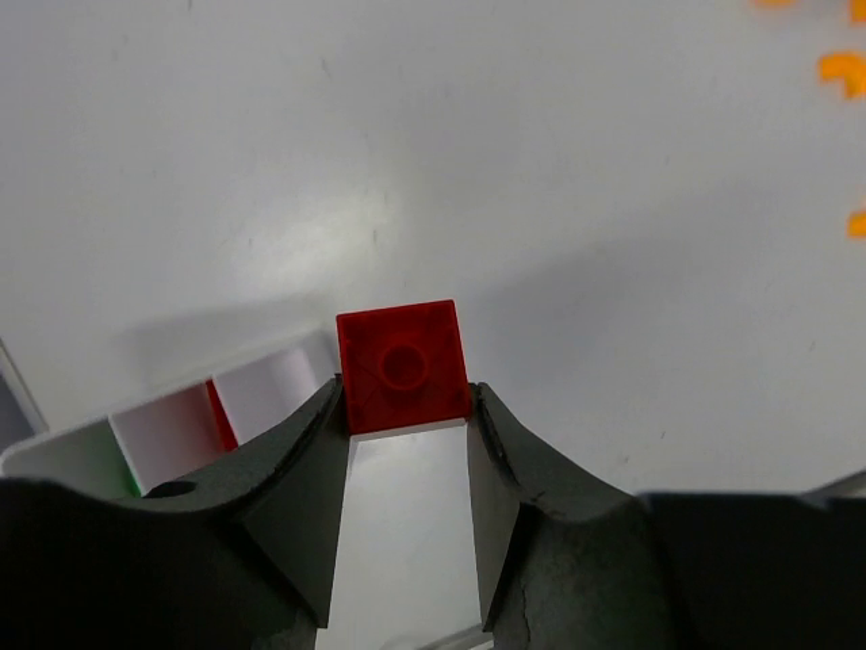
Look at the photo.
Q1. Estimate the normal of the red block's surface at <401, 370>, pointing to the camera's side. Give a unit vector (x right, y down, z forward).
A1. (0.05, -0.24, -0.97)

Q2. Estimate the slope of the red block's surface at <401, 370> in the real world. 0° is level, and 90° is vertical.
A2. 21 degrees

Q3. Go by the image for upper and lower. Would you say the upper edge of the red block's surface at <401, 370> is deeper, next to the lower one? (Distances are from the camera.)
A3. yep

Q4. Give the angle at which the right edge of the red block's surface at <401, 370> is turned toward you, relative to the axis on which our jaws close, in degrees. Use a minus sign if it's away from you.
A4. -3

